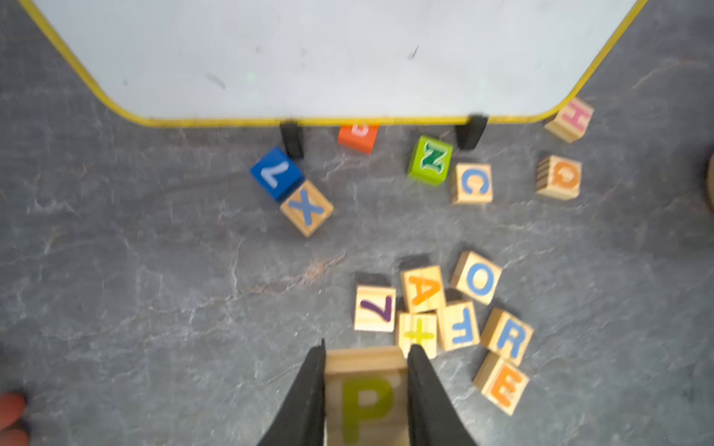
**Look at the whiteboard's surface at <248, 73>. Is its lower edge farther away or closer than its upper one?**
Farther away

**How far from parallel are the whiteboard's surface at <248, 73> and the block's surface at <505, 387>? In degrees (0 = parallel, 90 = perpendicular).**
64°

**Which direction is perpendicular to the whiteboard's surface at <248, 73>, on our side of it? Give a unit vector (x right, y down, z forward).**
[0.11, 0.84, -0.53]

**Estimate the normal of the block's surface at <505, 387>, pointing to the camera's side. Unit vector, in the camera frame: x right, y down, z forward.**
[0.06, -0.11, -0.99]

